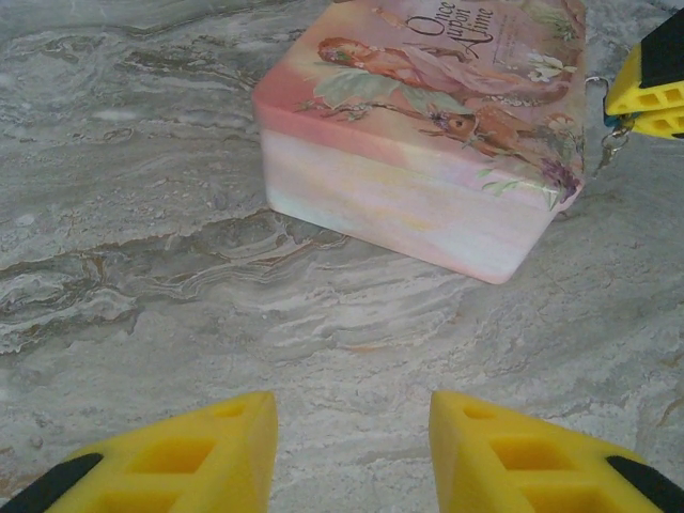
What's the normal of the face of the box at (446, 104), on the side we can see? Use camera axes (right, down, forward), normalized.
(0.07, -0.58, -0.81)
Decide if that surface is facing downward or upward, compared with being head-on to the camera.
Upward
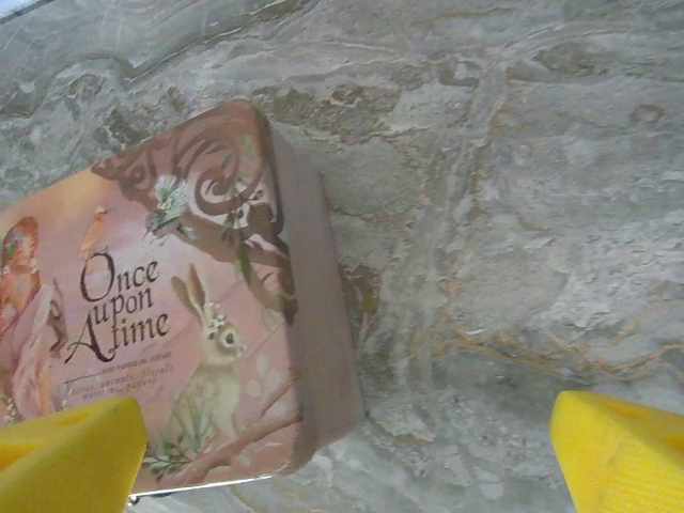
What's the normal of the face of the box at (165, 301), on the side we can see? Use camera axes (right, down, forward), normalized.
(-0.37, -0.20, -0.91)
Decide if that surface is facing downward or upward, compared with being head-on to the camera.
Upward
